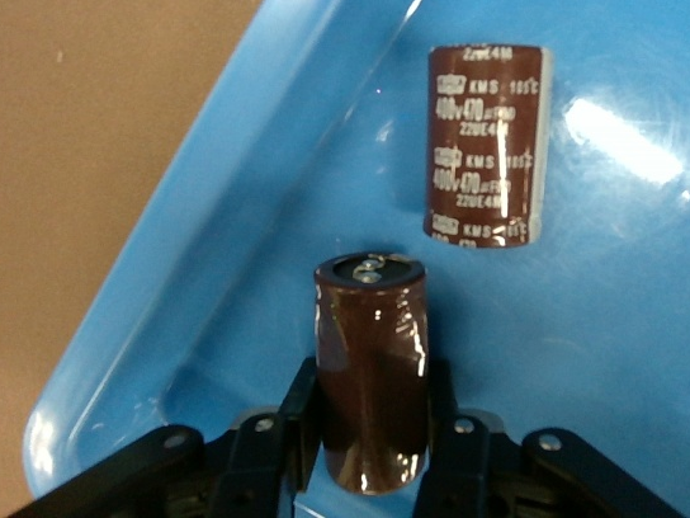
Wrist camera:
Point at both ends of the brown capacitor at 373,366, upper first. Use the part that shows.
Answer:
369,252 and 378,494
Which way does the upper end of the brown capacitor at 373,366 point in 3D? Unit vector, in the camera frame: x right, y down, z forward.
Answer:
(-0.05, -0.96, -0.27)
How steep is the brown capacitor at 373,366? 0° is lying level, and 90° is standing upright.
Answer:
3°
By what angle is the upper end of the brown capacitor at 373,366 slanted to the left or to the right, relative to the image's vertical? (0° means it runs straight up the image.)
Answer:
left by 2°
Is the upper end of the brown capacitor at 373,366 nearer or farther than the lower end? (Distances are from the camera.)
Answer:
nearer
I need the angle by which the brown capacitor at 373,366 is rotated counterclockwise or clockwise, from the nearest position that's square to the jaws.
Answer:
0°
